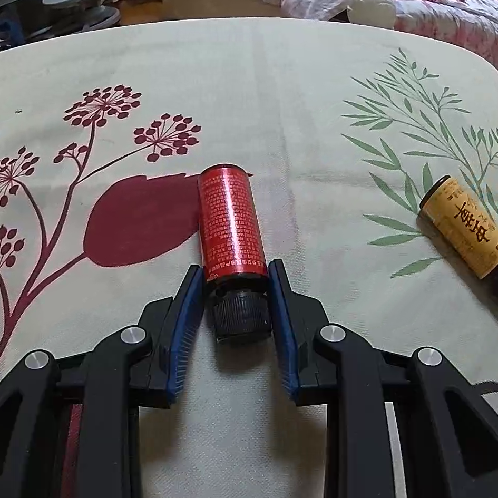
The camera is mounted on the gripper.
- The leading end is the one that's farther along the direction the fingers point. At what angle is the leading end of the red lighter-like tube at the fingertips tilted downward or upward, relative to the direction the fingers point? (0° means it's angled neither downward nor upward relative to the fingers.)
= 37° up
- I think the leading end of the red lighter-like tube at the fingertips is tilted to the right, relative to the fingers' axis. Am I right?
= no
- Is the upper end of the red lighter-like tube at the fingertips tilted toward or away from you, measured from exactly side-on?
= away
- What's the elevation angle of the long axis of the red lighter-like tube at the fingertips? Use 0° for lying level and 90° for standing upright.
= 2°
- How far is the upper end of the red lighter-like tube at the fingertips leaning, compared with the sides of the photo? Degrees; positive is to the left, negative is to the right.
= 8
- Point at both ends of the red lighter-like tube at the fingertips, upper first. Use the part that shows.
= (220, 164) and (245, 341)
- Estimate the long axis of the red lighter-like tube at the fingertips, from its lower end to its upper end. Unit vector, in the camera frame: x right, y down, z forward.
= [-0.15, -0.87, 0.46]
